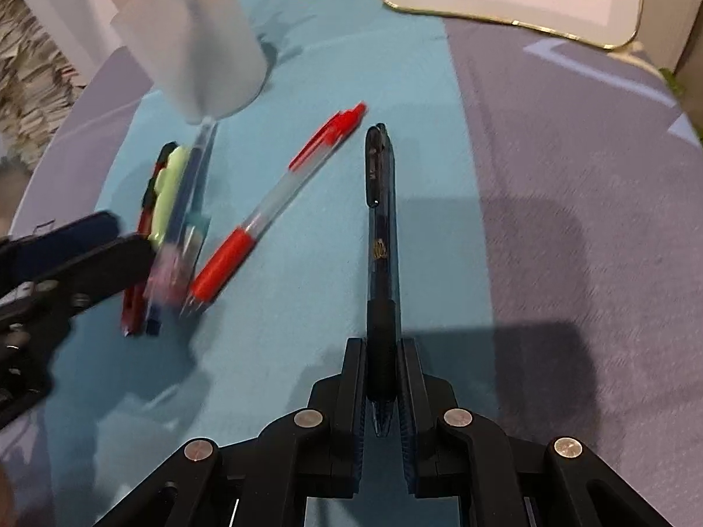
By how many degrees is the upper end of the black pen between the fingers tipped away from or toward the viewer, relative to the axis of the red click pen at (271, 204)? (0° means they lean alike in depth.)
10° away
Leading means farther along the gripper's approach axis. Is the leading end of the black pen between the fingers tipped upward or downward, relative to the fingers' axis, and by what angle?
49° up
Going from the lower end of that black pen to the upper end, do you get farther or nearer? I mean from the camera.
farther
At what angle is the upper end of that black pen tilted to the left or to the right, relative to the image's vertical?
0°
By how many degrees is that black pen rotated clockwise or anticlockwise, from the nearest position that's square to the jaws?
0°
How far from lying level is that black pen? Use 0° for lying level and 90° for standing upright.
2°
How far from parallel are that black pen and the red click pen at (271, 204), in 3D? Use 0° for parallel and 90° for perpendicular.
34°
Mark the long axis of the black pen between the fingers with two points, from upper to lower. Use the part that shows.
(380, 124) and (383, 435)
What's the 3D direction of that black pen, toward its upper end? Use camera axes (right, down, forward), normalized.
x=0.03, y=-0.91, z=0.42
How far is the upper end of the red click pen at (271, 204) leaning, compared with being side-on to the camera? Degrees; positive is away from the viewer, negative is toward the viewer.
14
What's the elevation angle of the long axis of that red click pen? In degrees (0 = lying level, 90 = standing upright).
1°
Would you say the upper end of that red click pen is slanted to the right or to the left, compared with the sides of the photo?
right
